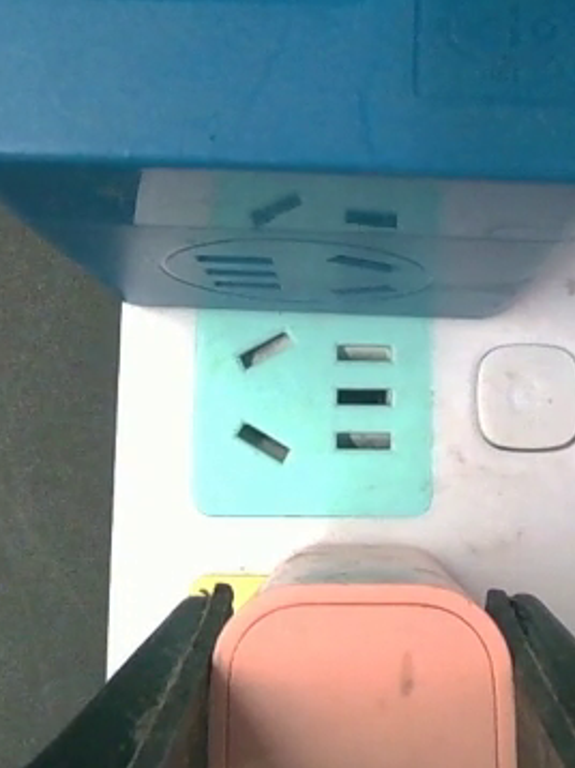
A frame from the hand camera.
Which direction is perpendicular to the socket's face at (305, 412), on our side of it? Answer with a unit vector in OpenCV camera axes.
(-0.06, -0.09, -0.99)

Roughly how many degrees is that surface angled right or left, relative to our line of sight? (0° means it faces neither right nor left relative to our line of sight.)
2 degrees left

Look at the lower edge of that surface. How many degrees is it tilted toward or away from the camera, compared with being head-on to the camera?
3 degrees toward the camera

